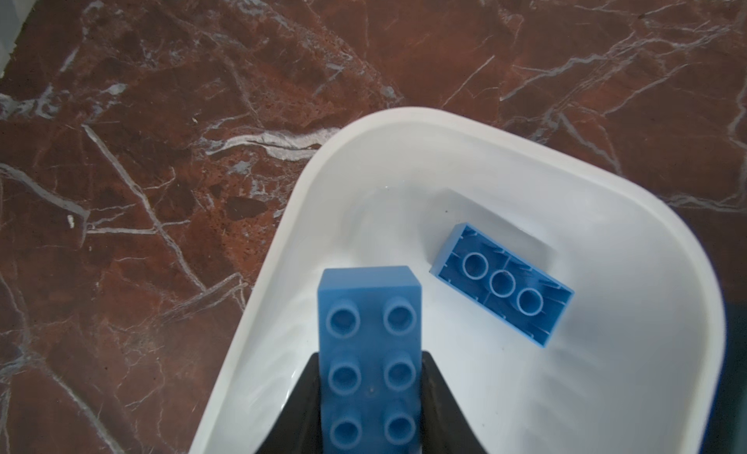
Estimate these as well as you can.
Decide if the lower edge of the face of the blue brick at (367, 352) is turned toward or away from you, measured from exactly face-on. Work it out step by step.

Normal (right, down, forward): [0.08, 0.08, -0.99]
Result: away

